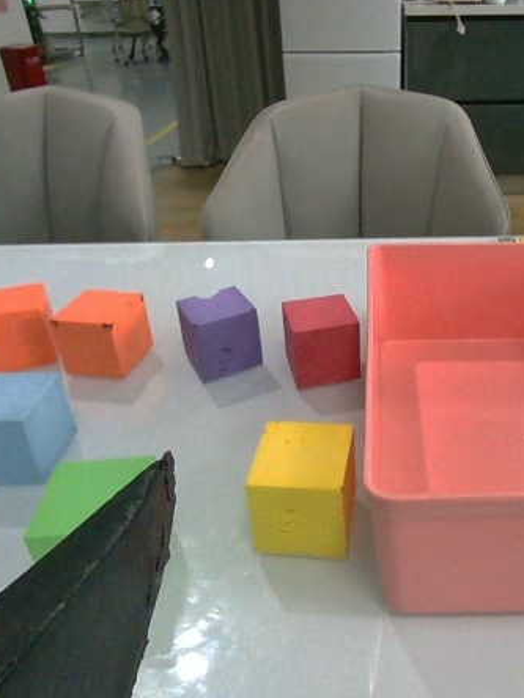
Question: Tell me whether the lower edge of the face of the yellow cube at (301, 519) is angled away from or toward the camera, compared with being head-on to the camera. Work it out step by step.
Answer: Normal (right, down, forward): (-0.24, 0.54, -0.81)
Result: Away from the camera.

